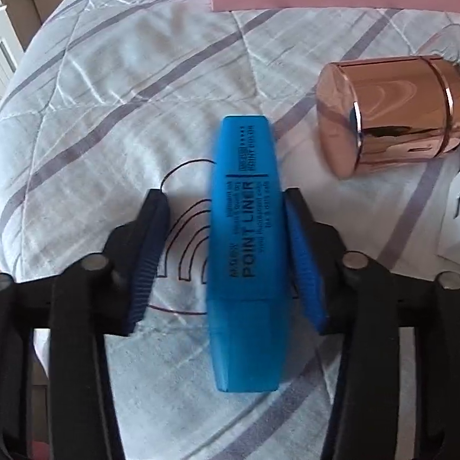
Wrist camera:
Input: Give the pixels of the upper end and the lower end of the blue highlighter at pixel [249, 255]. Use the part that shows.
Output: [242, 115] and [252, 392]
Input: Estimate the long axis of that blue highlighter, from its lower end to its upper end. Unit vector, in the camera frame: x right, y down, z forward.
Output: x=-0.01, y=-0.91, z=0.42
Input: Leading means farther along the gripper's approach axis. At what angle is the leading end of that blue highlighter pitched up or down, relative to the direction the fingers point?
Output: 29 degrees up.
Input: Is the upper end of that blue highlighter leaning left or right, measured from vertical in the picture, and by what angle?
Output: 2 degrees left.
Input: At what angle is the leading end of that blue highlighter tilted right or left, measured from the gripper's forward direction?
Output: 1 degree right.
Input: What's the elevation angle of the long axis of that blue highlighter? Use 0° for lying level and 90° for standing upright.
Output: 3 degrees.
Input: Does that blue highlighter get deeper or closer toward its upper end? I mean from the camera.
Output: Deeper.
